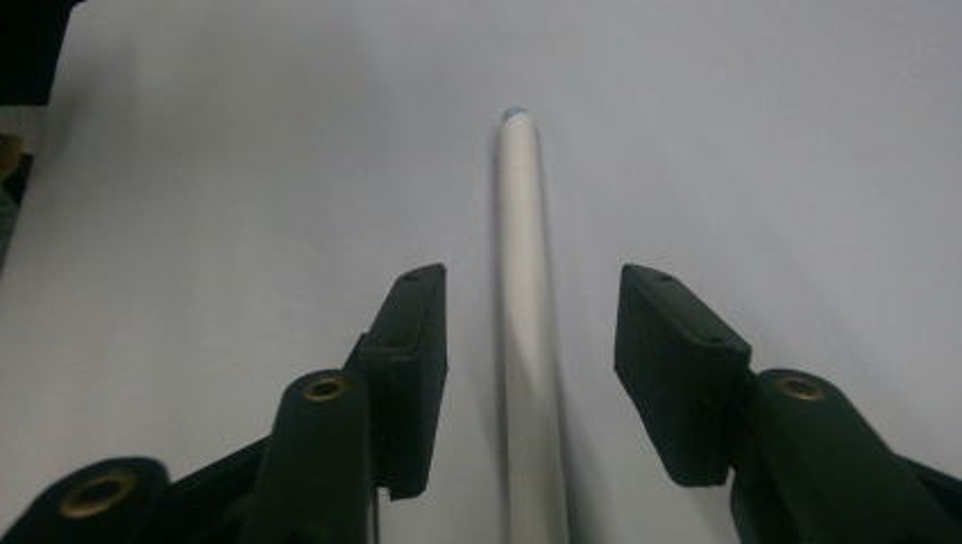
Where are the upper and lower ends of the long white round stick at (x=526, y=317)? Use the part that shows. (x=516, y=109) and (x=536, y=542)
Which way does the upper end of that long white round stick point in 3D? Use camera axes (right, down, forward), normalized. x=0.00, y=-0.86, z=0.50
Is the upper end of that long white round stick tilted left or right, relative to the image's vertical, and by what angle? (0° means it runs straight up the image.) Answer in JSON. {"direction": "left", "degrees": 3}
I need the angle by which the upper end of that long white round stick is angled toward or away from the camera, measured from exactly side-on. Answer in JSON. {"direction": "away", "degrees": 30}
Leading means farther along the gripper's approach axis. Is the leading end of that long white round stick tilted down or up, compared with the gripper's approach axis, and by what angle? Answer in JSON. {"direction": "up", "degrees": 42}
